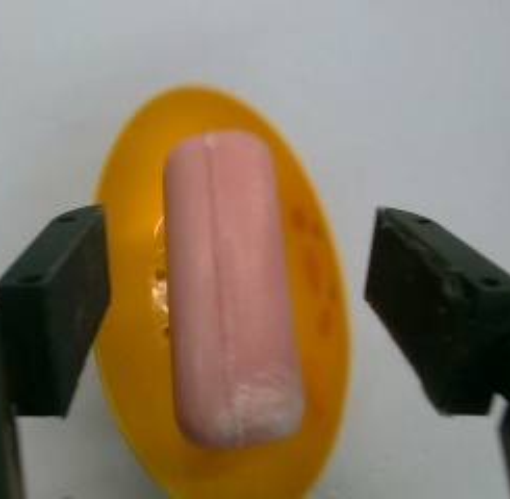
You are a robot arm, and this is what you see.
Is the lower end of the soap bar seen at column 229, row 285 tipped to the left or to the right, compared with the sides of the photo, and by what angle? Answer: To the right by 6 deg.
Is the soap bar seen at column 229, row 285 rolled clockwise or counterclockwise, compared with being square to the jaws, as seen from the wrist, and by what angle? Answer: Counterclockwise by 7 deg.
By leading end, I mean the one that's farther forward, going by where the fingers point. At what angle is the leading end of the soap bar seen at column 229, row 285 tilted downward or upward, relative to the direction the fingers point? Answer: Upward by 53 deg.
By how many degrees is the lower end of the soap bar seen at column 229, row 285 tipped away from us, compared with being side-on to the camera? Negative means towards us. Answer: -17
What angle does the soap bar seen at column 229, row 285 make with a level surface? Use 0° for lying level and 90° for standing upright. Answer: 3 deg.
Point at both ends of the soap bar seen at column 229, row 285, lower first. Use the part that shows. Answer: column 247, row 446 and column 212, row 131
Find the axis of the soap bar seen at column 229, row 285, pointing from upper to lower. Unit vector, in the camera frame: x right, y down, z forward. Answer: [0.13, 0.94, -0.33]
